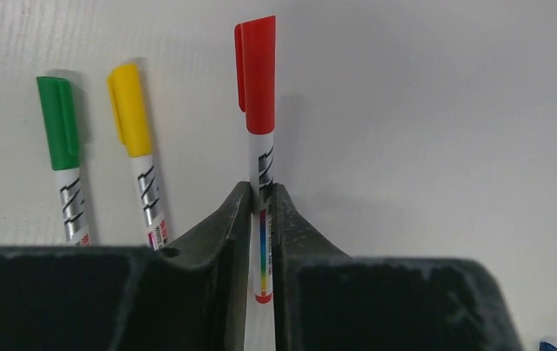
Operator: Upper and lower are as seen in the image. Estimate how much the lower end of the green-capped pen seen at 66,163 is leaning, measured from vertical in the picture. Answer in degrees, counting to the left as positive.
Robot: -8
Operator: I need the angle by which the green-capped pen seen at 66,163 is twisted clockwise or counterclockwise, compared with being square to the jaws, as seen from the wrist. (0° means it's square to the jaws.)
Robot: 5 deg CCW.
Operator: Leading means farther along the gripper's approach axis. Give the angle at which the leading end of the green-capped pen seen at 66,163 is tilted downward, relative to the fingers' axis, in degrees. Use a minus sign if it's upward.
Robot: -48
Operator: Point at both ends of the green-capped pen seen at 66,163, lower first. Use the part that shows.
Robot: 78,247 and 53,76
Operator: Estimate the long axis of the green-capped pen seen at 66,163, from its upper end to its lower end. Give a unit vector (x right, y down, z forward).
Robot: [0.07, 0.98, 0.20]
